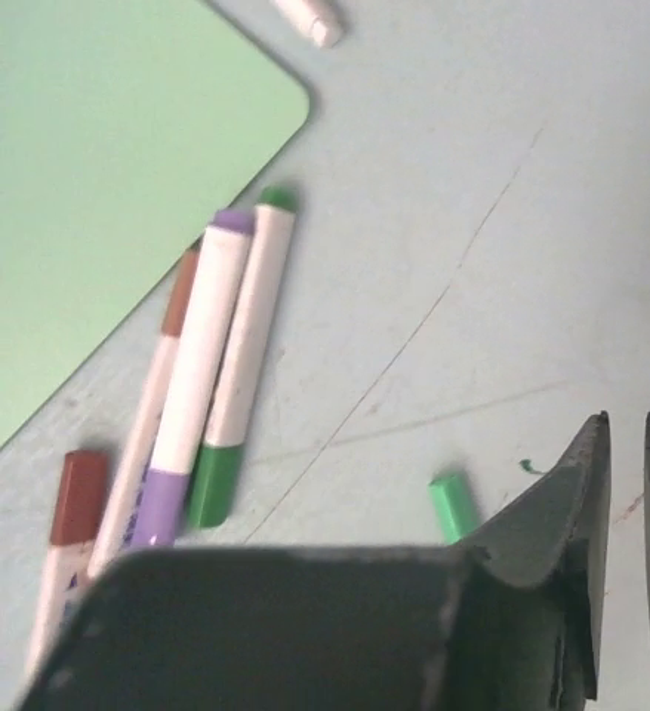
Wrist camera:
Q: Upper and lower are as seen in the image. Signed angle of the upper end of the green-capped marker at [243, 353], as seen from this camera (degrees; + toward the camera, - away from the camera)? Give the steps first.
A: Ends: upper [282, 188]; lower [204, 527]
Axis, lower to upper (right, down, forward): [0.21, -0.97, -0.11]
Result: 8
